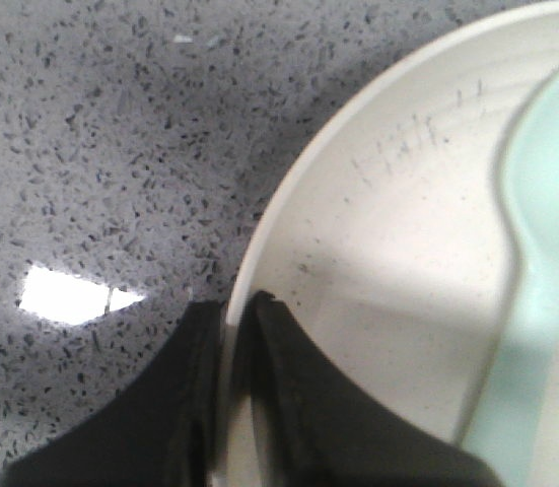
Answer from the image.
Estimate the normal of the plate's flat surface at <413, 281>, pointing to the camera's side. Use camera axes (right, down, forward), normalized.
[0.16, 0.10, -0.98]

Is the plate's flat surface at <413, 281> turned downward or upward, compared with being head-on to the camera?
down

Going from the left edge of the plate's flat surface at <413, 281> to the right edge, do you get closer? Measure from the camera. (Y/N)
N

